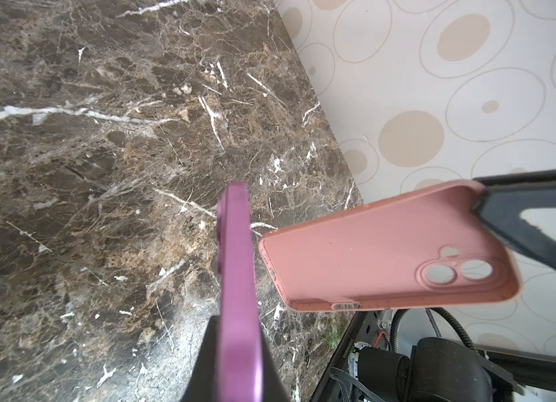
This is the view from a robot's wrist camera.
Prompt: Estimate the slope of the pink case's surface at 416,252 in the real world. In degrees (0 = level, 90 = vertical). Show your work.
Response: Normal (right, down, forward): [-0.19, 0.42, -0.89]
Up: [0.71, -0.25, -0.66]
Result: 69 degrees

